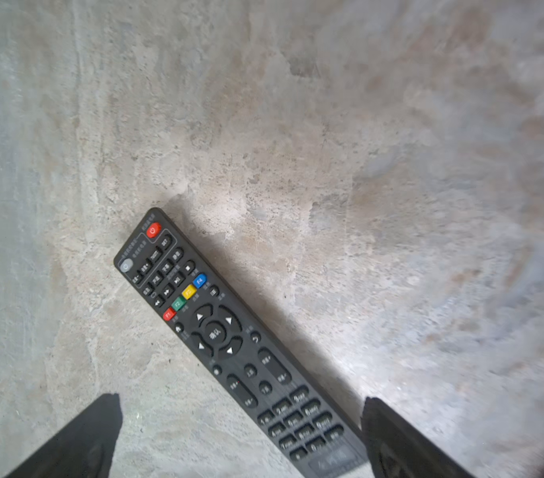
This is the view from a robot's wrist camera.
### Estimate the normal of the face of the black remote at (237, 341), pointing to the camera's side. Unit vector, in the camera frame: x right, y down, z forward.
x=-0.13, y=0.11, z=-0.99

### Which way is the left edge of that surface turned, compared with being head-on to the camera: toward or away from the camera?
away

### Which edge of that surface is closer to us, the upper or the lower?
upper

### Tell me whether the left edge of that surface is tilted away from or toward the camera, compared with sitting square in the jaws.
away

